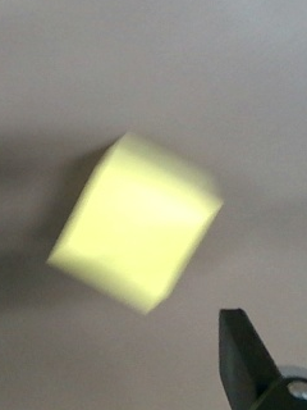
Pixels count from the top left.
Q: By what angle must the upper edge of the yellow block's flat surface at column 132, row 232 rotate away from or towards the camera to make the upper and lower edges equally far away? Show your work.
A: Normal (right, down, forward): [-0.03, 0.29, -0.96]
Result: Turn it 20 degrees away from the camera
